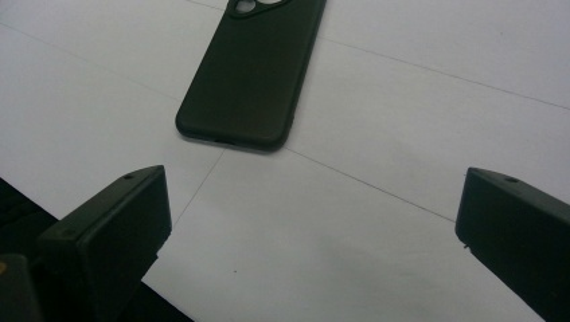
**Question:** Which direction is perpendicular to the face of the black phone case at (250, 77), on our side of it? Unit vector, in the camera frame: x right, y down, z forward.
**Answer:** x=-0.13, y=-0.37, z=-0.92

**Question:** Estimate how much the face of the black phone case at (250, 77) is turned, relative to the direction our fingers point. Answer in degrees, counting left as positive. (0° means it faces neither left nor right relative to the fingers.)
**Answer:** 10

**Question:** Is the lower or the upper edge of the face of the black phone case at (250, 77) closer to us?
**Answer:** the lower edge

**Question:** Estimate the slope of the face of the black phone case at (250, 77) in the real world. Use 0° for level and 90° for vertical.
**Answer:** 2°

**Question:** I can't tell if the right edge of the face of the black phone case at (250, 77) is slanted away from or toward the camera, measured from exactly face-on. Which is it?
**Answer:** toward the camera

